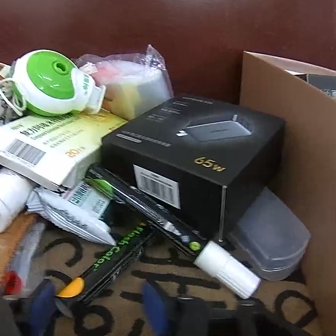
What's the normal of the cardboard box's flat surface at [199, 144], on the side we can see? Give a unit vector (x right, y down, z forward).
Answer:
x=-0.09, y=-0.81, z=-0.58
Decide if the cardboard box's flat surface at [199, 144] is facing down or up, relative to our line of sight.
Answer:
up
